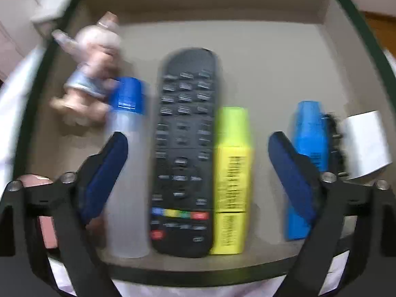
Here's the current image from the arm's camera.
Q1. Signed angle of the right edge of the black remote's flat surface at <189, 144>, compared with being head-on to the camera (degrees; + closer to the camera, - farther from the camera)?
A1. 3

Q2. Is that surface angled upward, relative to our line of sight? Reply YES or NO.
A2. YES

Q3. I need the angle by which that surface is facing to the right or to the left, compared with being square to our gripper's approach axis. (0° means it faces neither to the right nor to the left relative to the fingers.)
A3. 3° left

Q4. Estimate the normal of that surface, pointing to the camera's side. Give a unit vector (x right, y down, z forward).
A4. [-0.02, -0.15, -0.99]

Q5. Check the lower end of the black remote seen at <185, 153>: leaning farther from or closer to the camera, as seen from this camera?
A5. Closer

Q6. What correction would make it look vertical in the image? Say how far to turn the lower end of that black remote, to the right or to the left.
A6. Turn it 2° right

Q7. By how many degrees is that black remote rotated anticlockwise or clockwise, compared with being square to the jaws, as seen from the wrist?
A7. 2° clockwise

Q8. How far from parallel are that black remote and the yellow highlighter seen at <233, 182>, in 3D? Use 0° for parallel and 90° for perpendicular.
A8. 2°

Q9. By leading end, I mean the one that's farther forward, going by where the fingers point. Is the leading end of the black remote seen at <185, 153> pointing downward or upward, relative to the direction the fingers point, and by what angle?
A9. 47° up

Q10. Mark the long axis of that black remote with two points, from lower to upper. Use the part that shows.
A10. <181, 257> and <189, 47>

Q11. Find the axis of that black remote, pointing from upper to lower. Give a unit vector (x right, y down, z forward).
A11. [-0.02, 0.99, -0.15]

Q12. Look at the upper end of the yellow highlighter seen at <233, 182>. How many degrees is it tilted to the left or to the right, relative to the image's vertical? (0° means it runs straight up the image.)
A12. 2° right

